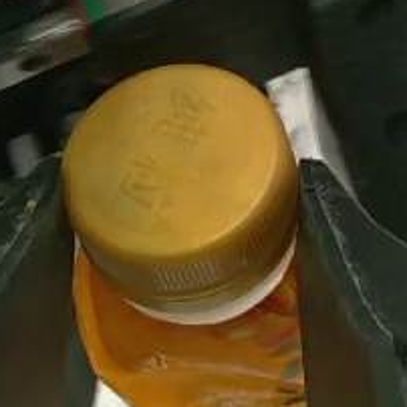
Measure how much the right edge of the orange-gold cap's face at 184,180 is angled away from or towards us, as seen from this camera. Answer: towards us by 11°
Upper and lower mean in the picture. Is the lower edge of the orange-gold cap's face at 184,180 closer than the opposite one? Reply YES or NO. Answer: YES
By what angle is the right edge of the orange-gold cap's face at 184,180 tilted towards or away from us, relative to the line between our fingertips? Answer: towards us by 7°
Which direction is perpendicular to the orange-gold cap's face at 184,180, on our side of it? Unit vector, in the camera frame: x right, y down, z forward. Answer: x=-0.15, y=-0.40, z=-0.91
